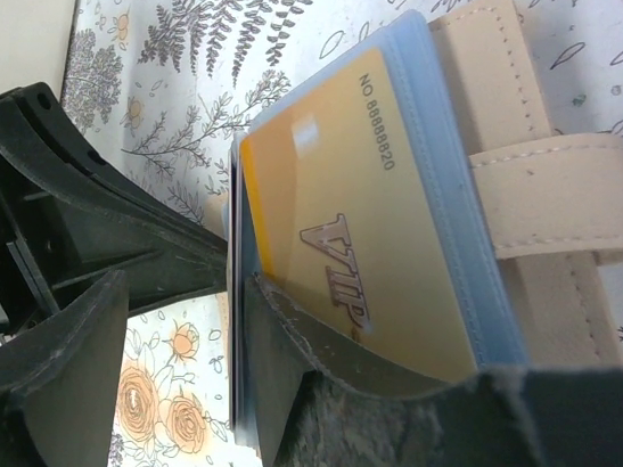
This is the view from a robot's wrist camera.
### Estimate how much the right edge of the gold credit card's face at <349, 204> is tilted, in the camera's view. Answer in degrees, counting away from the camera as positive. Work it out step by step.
Normal (right, down, forward): (-0.64, -0.04, -0.77)
Result: -36

